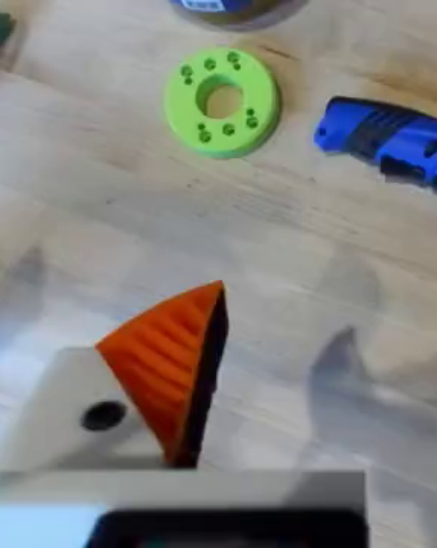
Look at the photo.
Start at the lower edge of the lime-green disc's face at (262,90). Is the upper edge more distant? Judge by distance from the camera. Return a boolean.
True
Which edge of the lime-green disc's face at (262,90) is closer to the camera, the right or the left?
Right.
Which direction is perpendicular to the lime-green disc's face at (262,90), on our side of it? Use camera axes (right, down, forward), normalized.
[-0.27, -0.13, -0.95]
